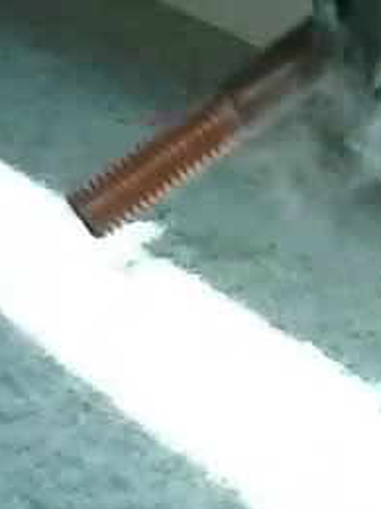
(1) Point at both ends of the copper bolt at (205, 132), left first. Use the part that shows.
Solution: (82, 221) and (332, 40)
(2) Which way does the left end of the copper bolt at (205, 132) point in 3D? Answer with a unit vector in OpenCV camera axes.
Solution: [-0.80, 0.58, -0.13]
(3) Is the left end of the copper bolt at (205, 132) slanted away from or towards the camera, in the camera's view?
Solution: Towards the camera
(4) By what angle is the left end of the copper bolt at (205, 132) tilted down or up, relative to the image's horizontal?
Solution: Down by 36°
